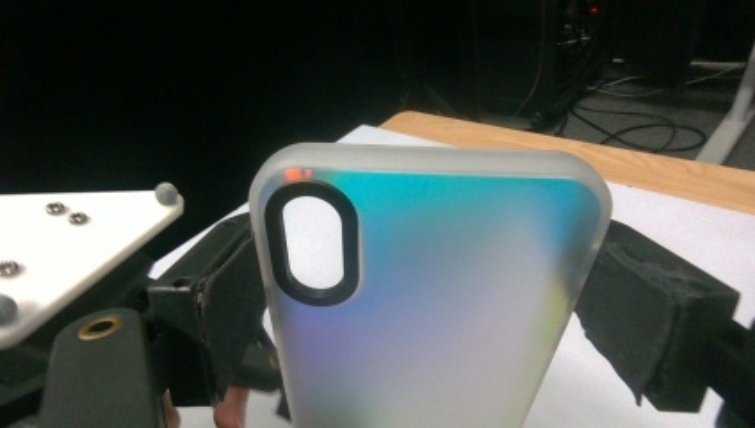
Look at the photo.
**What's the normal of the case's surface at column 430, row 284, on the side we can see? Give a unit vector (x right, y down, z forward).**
x=-0.01, y=0.49, z=-0.87

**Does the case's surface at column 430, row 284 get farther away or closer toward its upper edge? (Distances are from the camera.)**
closer

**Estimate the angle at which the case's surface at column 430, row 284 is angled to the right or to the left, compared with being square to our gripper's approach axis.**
1 degree left

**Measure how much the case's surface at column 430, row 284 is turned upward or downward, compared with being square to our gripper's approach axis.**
11 degrees down

